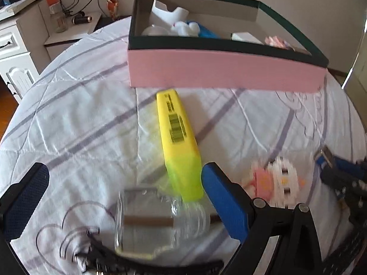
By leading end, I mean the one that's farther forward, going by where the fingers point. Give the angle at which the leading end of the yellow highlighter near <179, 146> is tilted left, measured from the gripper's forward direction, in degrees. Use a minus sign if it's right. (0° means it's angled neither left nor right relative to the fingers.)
2
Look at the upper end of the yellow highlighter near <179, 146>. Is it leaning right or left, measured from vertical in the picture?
left
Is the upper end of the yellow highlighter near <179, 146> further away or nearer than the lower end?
further away
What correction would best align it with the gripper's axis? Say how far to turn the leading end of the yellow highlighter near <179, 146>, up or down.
turn it down by 32°
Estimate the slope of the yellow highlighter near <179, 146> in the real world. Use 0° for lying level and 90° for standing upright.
1°
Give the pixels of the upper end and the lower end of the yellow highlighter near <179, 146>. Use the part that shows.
<164, 90> and <190, 201>
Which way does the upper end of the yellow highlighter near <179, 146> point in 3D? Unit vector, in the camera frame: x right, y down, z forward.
[-0.23, -0.82, 0.52]
